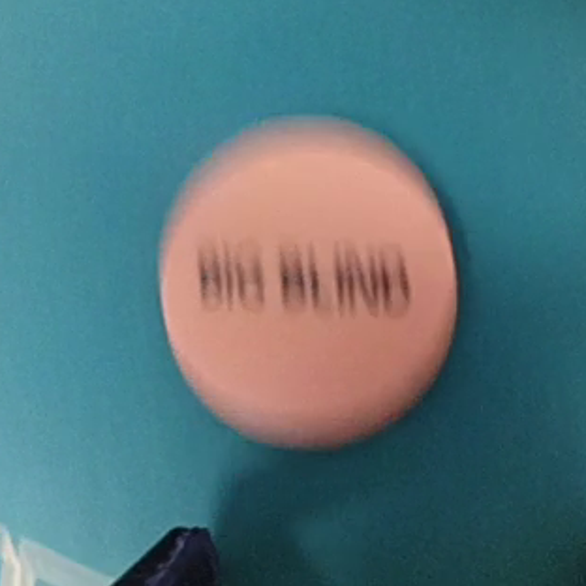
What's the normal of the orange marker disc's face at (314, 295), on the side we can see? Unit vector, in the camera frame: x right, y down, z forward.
x=-0.20, y=-0.09, z=-0.98

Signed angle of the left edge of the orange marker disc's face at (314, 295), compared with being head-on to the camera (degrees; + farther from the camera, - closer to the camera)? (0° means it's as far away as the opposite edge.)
10

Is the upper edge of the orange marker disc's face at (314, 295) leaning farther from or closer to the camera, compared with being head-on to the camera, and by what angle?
farther by 5 degrees

